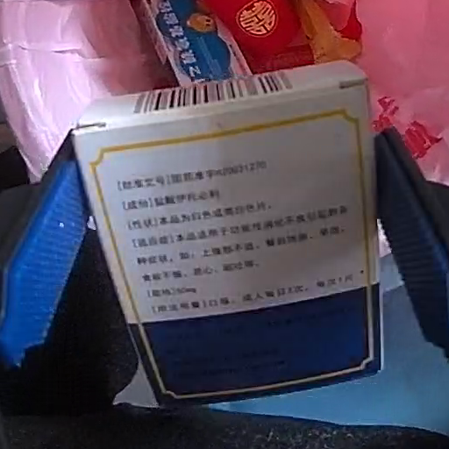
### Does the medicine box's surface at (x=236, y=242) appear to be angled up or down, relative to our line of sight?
Down.

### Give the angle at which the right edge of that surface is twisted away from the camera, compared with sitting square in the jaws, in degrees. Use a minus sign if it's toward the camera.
3

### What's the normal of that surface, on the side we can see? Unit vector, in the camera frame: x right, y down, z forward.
x=0.04, y=0.48, z=-0.88

